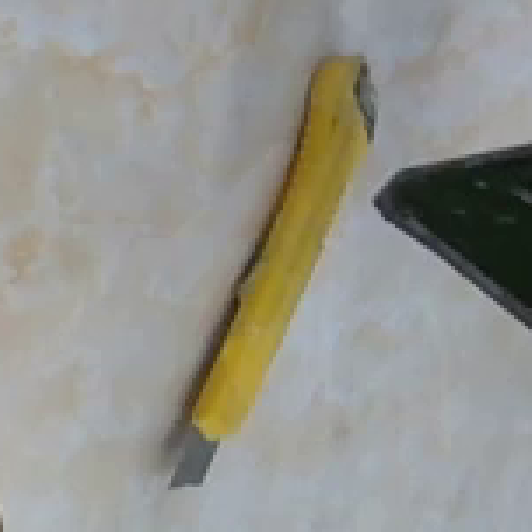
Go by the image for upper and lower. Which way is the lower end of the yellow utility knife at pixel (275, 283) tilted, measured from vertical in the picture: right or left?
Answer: Left
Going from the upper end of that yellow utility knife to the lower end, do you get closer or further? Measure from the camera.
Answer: Closer
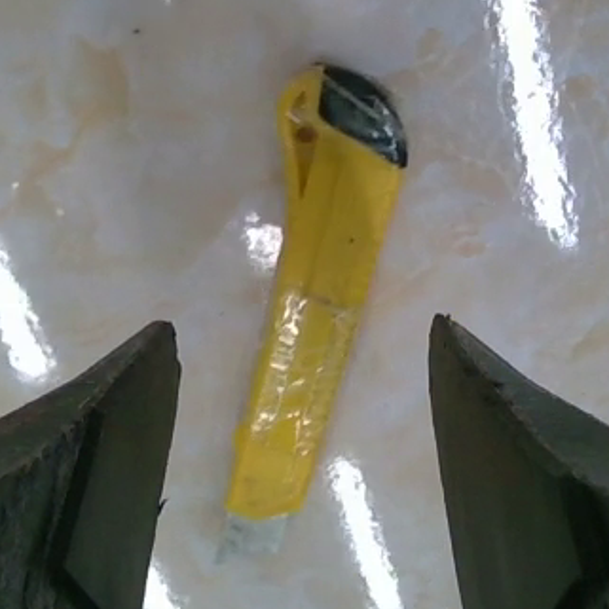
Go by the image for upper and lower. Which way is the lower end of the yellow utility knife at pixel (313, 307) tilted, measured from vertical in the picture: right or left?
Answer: Left
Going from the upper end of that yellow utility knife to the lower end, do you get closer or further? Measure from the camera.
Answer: Further
